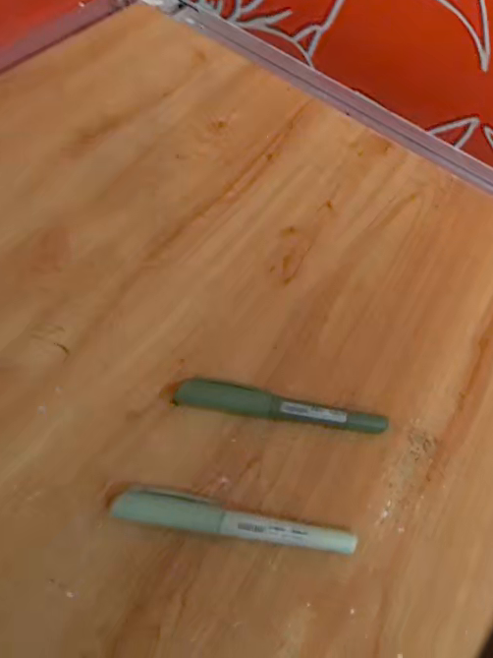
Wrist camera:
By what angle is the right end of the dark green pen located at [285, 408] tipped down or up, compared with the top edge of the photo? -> Down by 11 degrees
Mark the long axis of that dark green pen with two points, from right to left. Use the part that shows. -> [387, 427] and [176, 388]
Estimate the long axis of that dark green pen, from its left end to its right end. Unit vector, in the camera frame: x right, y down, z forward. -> [0.96, 0.28, -0.04]
